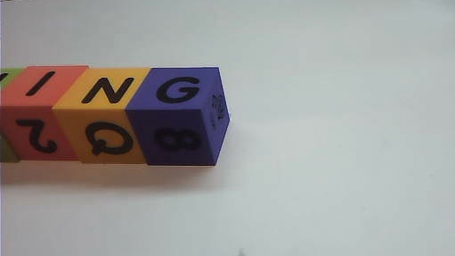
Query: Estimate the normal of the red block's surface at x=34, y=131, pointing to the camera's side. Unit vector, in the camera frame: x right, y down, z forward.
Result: (-0.17, 0.63, -0.76)
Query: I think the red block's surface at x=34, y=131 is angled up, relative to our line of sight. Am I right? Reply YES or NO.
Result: NO
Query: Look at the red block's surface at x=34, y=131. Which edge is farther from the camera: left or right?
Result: Left.
